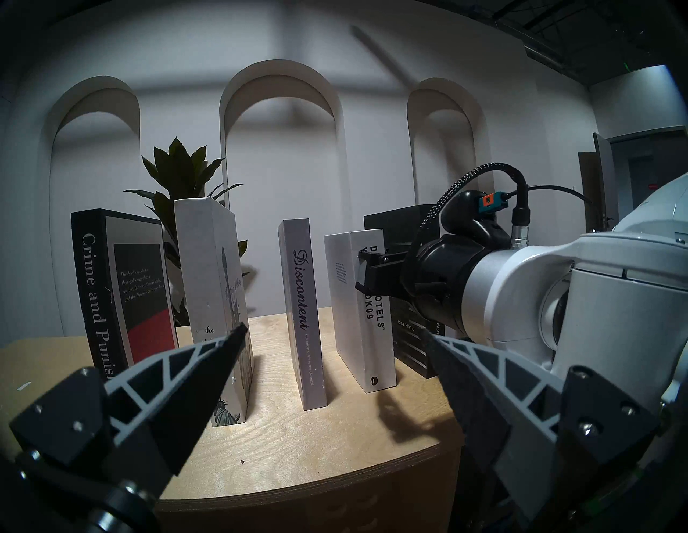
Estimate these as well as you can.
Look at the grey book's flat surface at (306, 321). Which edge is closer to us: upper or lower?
Upper
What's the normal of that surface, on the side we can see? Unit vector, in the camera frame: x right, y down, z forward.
(0.23, 0.09, -0.97)
